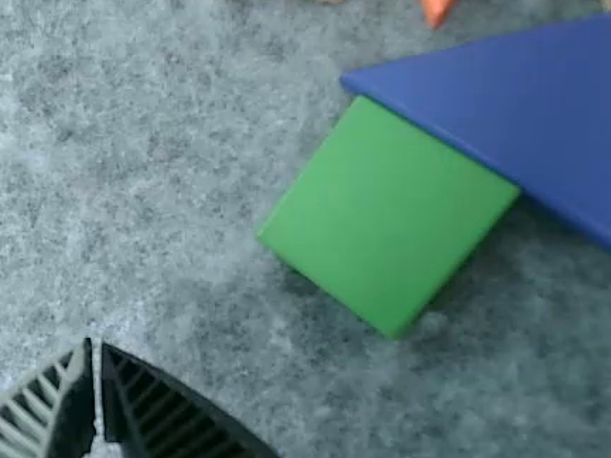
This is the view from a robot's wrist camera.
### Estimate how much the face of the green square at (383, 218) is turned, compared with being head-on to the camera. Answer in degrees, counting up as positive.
9

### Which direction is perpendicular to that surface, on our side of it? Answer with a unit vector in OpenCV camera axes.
x=-0.14, y=-0.15, z=-0.98

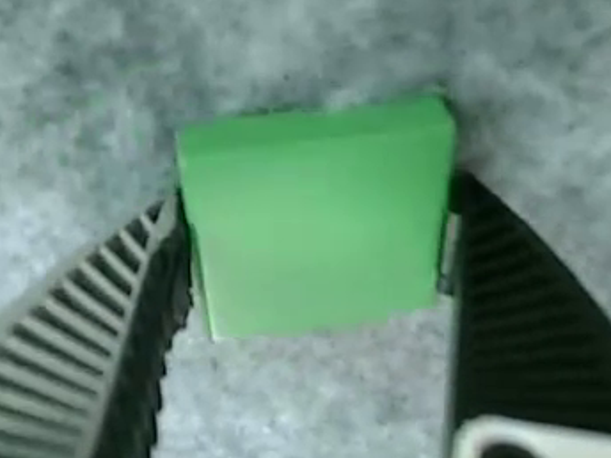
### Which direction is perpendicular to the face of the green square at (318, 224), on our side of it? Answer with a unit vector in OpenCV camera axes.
x=0.13, y=0.64, z=-0.76

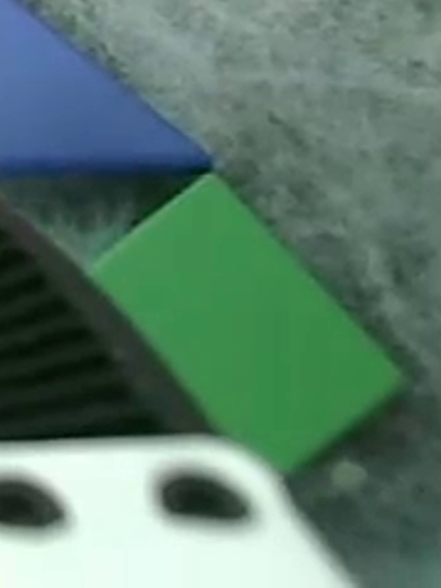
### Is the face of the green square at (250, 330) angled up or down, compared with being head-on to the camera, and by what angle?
2° up

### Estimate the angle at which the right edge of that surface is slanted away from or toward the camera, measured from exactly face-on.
8° away

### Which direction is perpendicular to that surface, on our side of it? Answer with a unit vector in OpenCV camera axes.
x=0.11, y=-0.06, z=-0.99

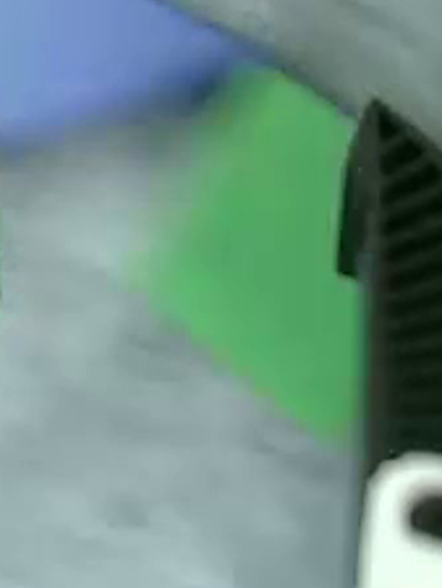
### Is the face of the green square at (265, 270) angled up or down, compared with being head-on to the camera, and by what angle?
1° down

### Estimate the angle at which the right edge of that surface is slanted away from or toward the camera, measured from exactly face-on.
12° toward

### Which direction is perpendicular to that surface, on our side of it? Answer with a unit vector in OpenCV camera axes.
x=-0.24, y=0.04, z=-0.97

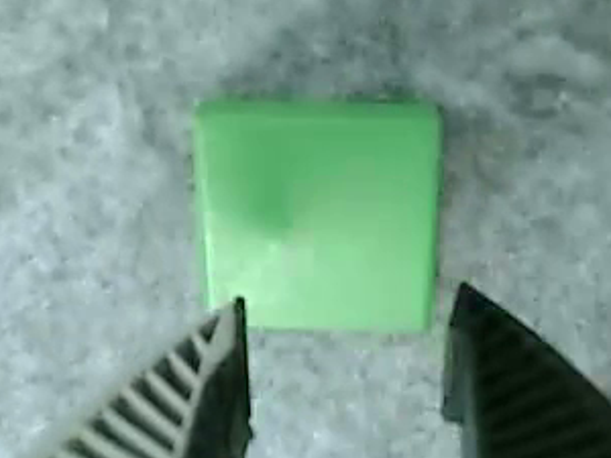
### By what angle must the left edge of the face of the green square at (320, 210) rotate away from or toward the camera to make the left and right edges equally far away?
Turn it 1° toward the camera

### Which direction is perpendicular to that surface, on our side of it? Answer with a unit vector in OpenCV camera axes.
x=-0.04, y=0.39, z=-0.92

